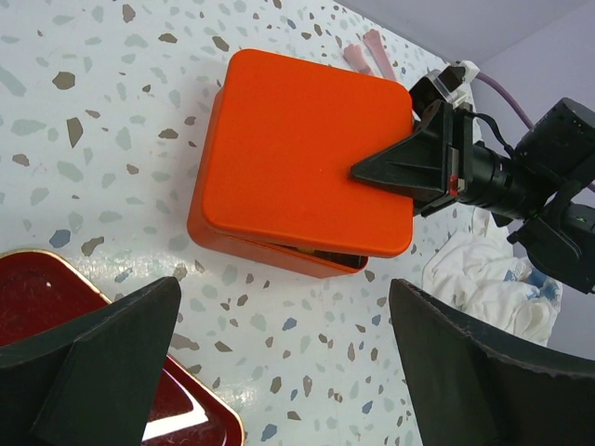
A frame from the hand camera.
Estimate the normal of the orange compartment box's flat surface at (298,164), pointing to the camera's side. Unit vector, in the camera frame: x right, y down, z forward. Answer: [0.16, -0.28, -0.95]
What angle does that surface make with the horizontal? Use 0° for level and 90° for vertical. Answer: 27°.
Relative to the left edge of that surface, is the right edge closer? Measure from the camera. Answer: No.
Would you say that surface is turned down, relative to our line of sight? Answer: No.
